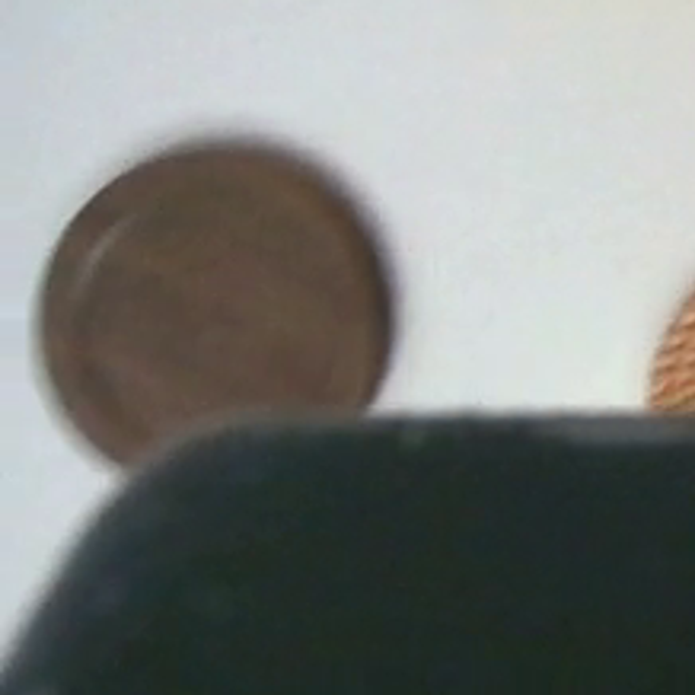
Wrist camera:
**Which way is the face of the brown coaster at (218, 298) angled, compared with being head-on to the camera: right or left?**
left

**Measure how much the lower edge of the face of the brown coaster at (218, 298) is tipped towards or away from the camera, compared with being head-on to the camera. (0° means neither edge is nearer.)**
away by 11 deg

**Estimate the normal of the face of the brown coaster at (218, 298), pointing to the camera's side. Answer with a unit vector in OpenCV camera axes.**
x=-0.60, y=0.18, z=-0.78

